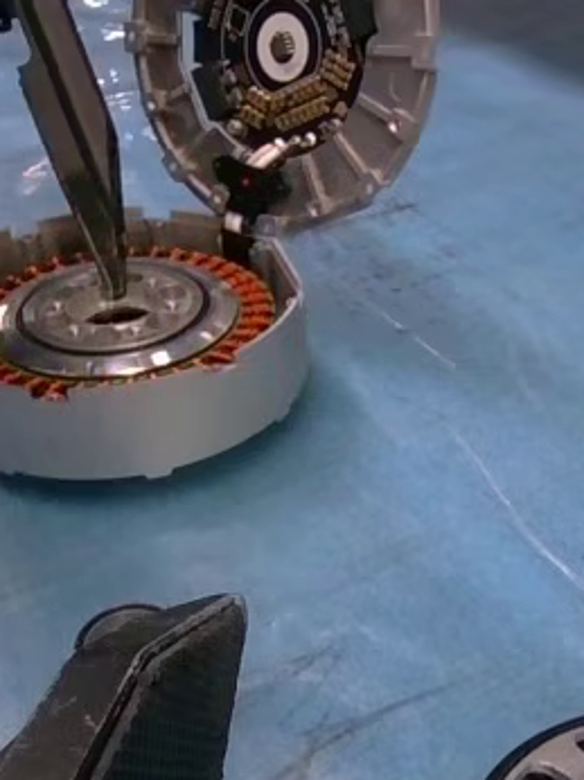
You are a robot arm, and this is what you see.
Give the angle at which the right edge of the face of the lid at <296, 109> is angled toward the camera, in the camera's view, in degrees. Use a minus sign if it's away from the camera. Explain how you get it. Normal (right, down, forward): [-0.23, 0.28, -0.93]
Result: 13
